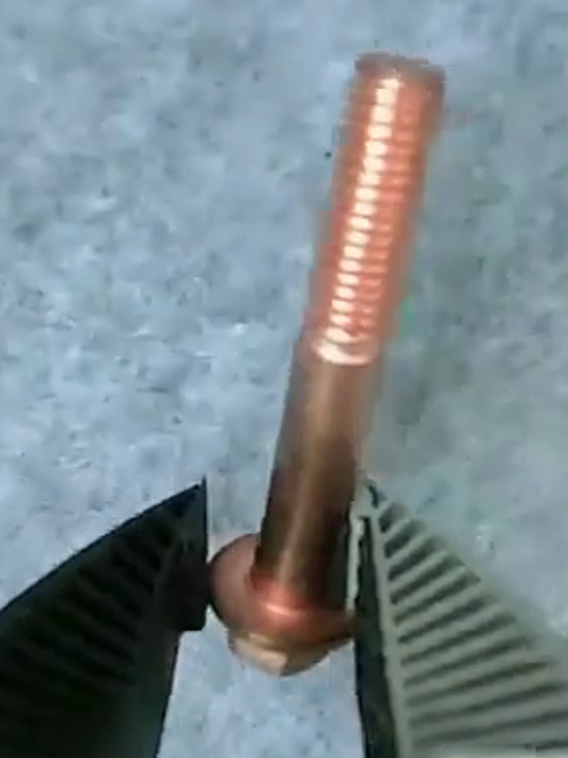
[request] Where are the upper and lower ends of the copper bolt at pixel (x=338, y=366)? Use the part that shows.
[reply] (x=410, y=59) and (x=269, y=671)
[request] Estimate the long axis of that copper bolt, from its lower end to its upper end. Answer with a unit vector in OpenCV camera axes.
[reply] (0.19, -0.91, -0.38)
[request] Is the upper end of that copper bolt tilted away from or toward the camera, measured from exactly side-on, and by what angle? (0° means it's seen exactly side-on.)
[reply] 23° toward.
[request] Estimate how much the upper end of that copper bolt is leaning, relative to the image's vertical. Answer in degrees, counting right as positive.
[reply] 13
